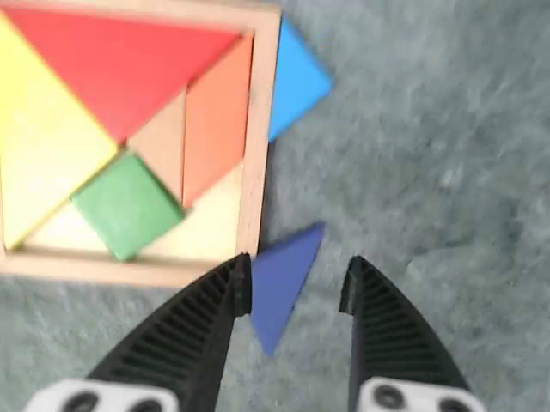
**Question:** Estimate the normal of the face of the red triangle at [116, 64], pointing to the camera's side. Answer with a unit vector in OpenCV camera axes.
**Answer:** [0.01, 0.21, -0.98]

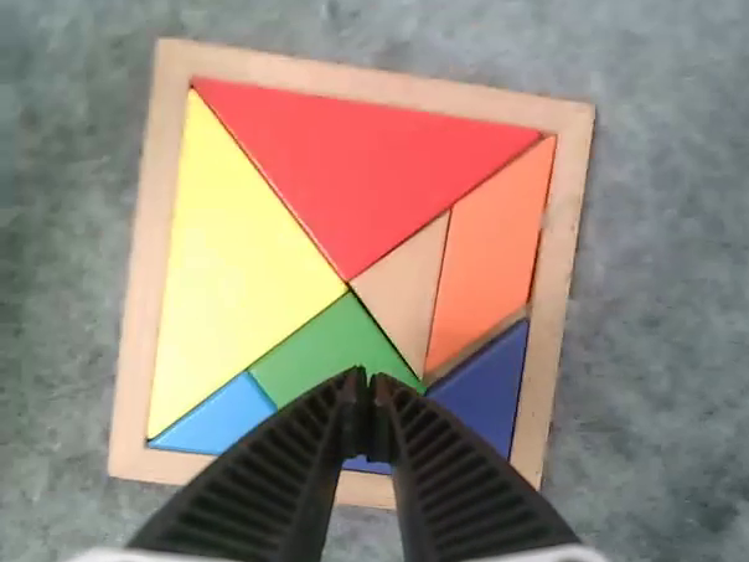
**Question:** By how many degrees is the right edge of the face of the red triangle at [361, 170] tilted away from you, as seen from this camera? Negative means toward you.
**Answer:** -2

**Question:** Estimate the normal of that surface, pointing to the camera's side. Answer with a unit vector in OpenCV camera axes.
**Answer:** [-0.01, 0.00, -1.00]

